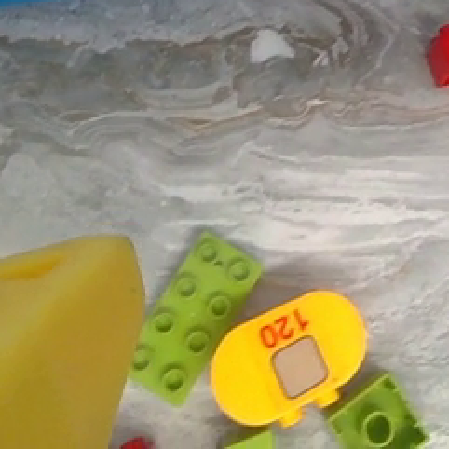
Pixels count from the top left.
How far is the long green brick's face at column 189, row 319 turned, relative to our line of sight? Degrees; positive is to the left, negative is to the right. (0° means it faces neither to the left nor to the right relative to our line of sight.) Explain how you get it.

Normal (right, down, forward): [-0.04, -0.10, -0.99]
Result: 4

